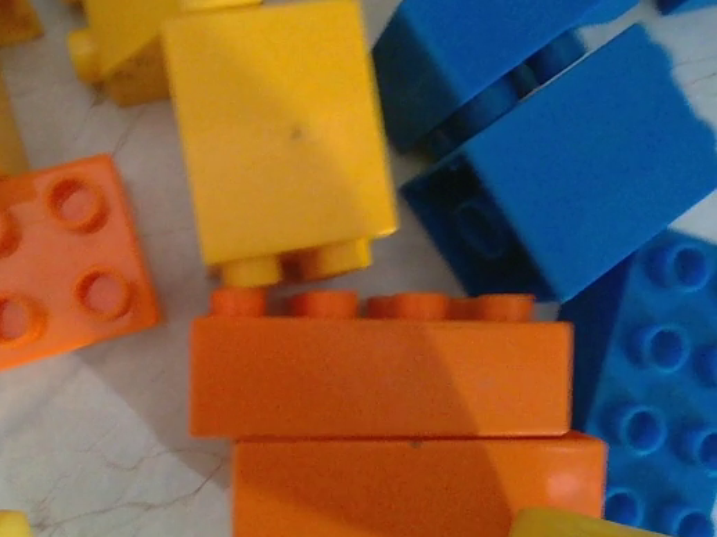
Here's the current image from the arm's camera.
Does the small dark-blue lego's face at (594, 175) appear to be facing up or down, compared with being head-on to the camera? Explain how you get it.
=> Normal (right, down, forward): [0.26, -0.09, -0.96]
Result: Up.
